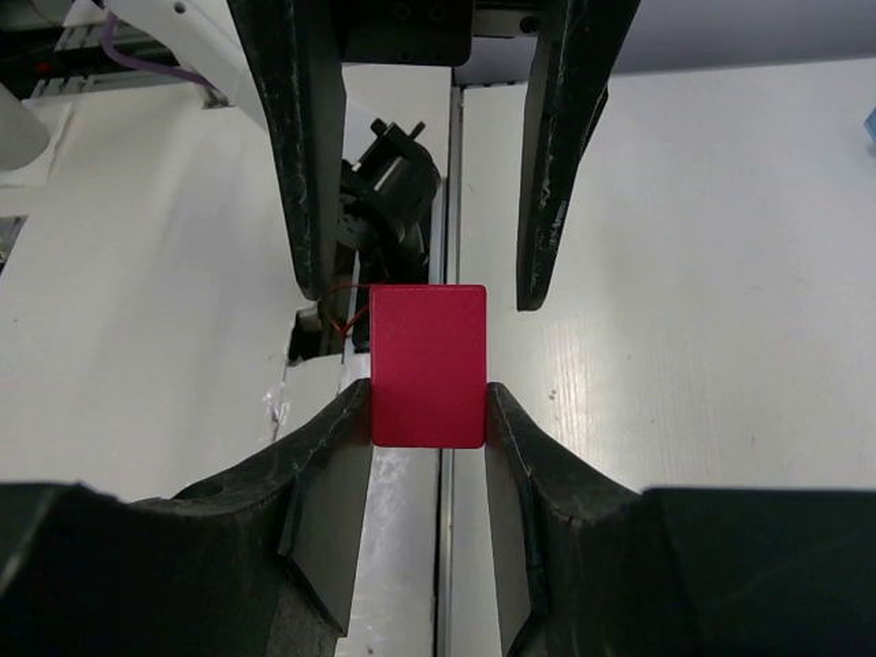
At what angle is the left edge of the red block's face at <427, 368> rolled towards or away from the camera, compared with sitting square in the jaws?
0°.
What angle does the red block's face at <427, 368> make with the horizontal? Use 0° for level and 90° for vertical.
29°.
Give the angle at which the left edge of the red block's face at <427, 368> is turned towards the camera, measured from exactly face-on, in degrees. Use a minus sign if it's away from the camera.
-3
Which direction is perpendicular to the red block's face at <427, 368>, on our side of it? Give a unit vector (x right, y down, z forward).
(-0.04, 0.03, -1.00)
